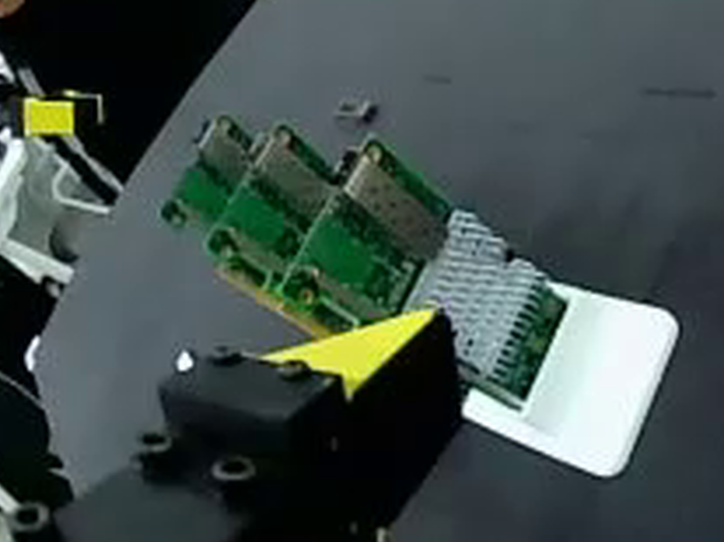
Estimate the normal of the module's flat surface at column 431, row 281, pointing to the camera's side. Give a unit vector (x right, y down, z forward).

[0.44, 0.28, -0.86]

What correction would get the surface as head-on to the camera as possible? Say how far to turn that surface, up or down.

Turn it 19° up

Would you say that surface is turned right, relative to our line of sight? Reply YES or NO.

YES

